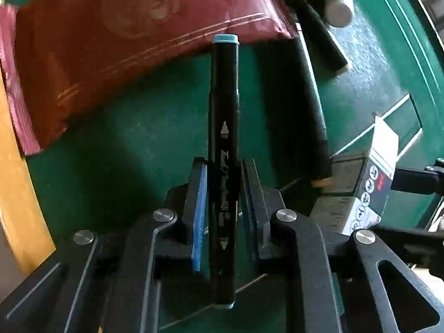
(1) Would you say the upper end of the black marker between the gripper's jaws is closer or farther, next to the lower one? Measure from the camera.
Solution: Closer.
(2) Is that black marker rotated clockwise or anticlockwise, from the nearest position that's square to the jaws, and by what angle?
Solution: 0 deg.
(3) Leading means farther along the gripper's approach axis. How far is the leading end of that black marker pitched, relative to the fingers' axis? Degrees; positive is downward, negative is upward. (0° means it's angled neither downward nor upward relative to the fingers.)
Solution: -71
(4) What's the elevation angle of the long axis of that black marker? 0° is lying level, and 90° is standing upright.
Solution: 12 deg.
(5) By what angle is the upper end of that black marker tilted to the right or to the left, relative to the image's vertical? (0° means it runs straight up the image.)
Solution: 1 deg to the right.
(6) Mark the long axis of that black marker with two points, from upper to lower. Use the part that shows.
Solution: (226, 33) and (222, 309)
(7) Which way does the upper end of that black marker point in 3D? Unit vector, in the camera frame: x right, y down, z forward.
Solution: [0.01, -0.99, -0.17]
